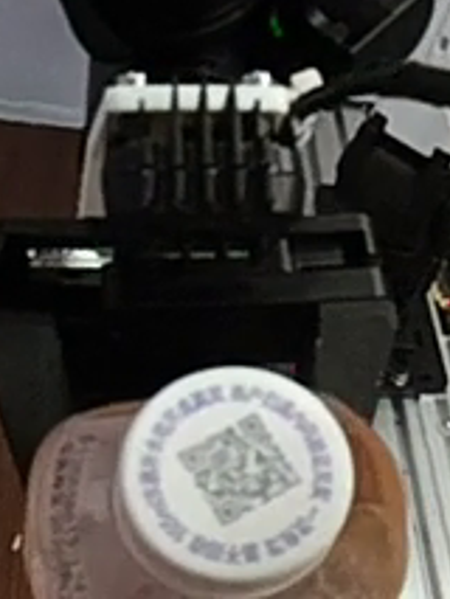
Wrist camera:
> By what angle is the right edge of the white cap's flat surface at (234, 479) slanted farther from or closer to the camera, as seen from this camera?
6 deg farther from the camera
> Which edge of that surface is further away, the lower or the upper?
The upper edge
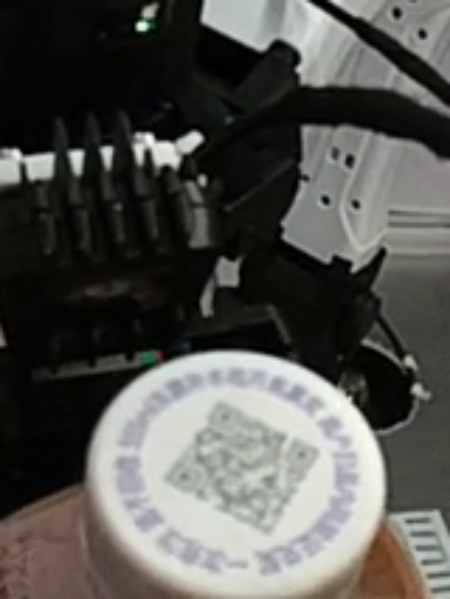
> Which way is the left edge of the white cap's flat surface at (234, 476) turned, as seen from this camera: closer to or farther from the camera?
Closer to the camera
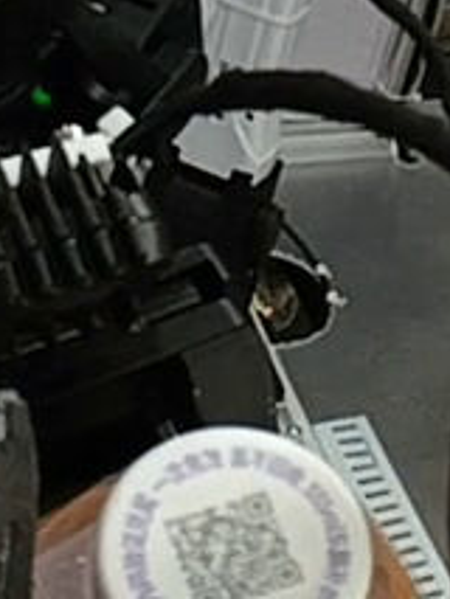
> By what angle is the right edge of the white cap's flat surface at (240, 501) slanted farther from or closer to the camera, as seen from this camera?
5 deg farther from the camera
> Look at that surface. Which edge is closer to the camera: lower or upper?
The lower edge
